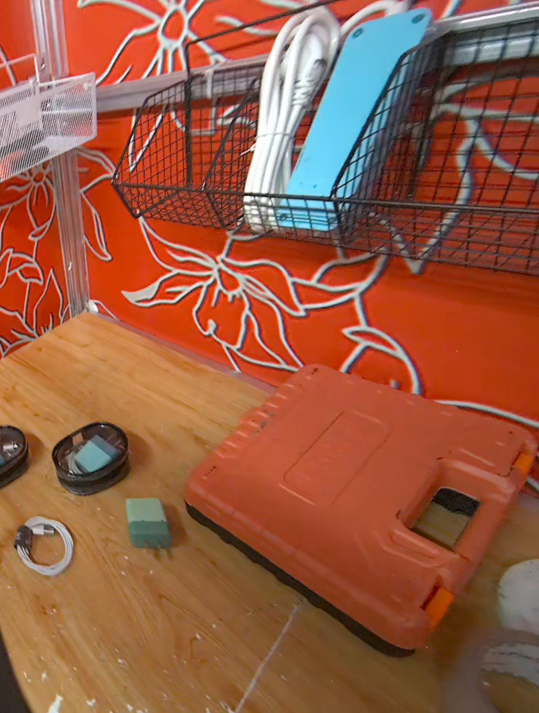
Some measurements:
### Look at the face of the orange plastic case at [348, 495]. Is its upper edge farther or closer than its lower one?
farther

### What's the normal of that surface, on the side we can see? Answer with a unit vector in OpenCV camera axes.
x=0.10, y=-0.81, z=-0.58

